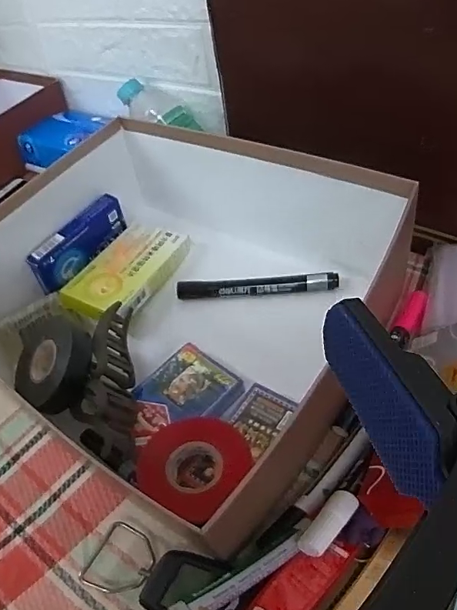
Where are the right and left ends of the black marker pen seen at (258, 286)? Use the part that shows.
(339, 279) and (177, 291)
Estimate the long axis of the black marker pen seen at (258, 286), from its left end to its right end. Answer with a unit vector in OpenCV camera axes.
(0.99, -0.04, -0.17)
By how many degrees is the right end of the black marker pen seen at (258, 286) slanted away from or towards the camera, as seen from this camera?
6° towards
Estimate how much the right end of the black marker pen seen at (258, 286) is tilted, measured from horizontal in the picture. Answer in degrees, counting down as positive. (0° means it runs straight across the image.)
-4
